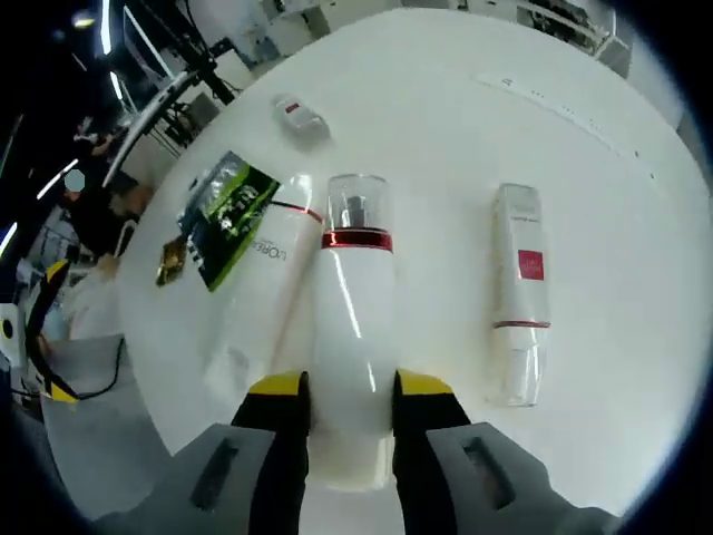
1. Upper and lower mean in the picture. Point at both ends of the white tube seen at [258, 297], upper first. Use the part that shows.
[311, 178] and [222, 420]
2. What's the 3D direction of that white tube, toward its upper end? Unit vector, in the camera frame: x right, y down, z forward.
x=0.39, y=-0.92, z=0.06
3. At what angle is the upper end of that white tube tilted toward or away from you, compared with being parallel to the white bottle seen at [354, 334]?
Toward by 22°.
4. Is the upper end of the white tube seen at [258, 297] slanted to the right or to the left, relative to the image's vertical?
Right.
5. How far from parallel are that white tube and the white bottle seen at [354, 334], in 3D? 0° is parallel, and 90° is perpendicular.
26°.
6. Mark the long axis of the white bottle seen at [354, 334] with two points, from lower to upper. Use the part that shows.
[350, 489] and [357, 175]
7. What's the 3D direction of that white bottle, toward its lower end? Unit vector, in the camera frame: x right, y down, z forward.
x=-0.02, y=0.95, z=-0.31
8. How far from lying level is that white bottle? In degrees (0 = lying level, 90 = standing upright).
1°.
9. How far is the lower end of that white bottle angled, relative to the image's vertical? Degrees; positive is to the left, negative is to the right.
1
